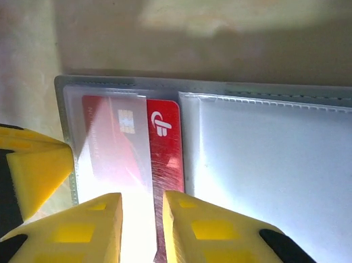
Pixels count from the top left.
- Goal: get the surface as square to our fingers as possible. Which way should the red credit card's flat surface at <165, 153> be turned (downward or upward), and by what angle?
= Turn it 9 degrees downward
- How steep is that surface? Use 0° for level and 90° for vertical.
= 2 degrees
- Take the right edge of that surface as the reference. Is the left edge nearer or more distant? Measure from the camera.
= More distant
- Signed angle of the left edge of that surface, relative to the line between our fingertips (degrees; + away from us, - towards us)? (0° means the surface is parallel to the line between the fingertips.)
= 39
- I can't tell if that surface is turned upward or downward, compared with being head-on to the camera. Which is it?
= Downward
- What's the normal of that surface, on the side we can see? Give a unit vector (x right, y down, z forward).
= [-0.52, 0.32, -0.79]
